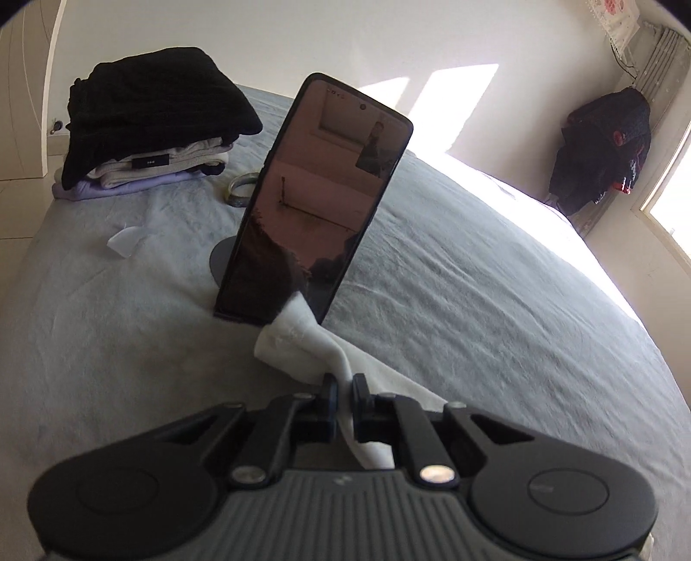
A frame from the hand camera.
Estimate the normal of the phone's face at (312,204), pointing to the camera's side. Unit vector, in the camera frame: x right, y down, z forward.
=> [0.28, 0.39, -0.88]
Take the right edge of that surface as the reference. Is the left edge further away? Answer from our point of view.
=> No.
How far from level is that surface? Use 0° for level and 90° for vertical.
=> 69°.
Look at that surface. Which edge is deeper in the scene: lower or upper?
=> The lower edge.
